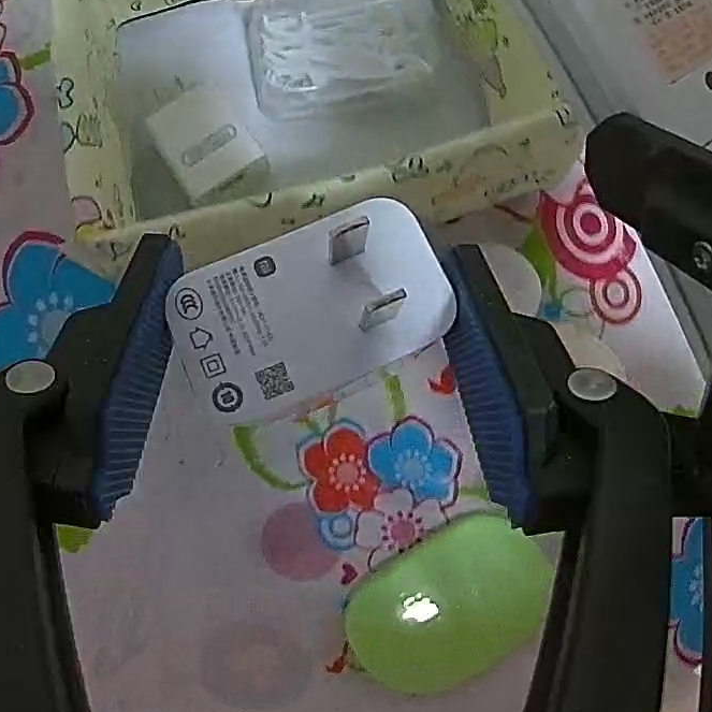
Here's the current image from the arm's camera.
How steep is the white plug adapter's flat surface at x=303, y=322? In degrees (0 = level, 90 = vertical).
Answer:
3 deg
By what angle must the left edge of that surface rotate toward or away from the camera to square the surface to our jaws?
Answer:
Turn it 1 deg toward the camera
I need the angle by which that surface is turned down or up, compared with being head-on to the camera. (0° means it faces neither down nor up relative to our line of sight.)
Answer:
6 deg up
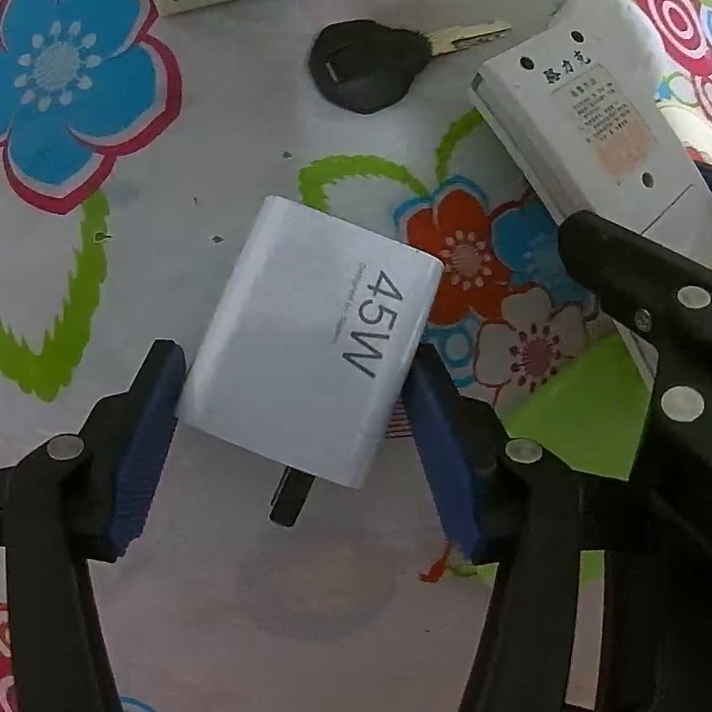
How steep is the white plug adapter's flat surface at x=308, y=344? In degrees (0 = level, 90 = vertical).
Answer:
3 deg
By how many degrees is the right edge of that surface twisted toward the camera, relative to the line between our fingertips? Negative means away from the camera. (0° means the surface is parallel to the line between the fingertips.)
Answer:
0
